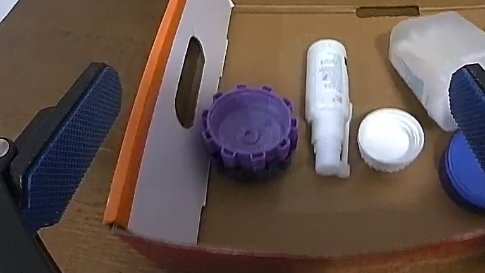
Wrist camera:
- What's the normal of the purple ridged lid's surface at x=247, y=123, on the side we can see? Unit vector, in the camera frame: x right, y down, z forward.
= (-0.04, -0.42, -0.91)
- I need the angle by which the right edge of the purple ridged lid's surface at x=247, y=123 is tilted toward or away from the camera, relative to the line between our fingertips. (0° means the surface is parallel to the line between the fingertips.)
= 2° away
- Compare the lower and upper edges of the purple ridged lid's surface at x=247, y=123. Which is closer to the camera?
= lower
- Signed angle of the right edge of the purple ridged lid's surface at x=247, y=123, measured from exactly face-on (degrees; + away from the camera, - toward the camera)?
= -2
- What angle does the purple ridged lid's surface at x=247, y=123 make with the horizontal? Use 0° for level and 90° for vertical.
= 7°
